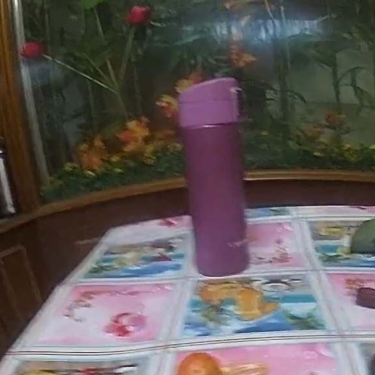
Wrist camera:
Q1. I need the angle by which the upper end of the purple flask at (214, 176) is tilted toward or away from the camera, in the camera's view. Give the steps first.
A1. Ends: upper (202, 79); lower (226, 275)
Axis, lower to upper (right, down, forward): (-0.15, -0.97, -0.18)
Result: 10° toward.

